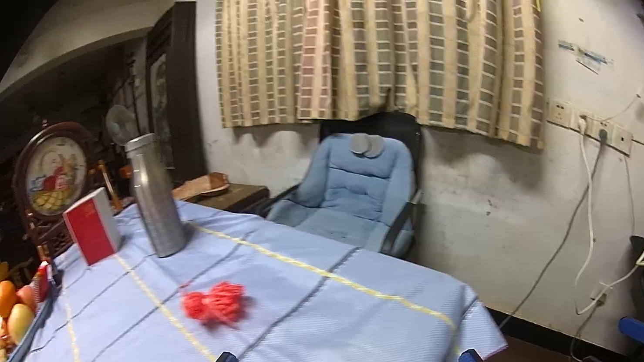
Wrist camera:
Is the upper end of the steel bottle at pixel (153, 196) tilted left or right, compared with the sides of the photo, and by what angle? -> Left by 15 degrees.
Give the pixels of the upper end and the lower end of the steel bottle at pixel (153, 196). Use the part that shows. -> (140, 135) and (172, 255)
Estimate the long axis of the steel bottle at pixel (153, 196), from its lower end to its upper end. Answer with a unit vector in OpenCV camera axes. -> x=-0.14, y=-0.98, z=-0.17
